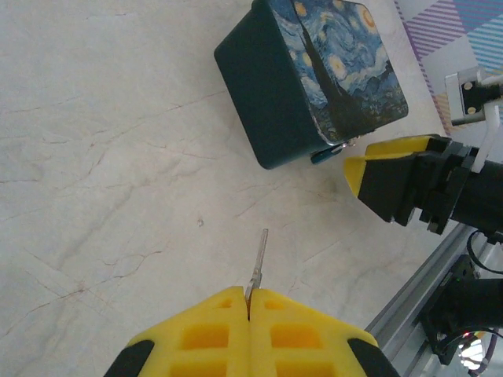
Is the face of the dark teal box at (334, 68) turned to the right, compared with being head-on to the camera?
Yes.
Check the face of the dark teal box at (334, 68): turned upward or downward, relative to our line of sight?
Up.
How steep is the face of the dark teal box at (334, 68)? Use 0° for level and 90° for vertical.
1 deg.
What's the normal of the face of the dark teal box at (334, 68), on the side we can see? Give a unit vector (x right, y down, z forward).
(0.60, -0.25, -0.76)
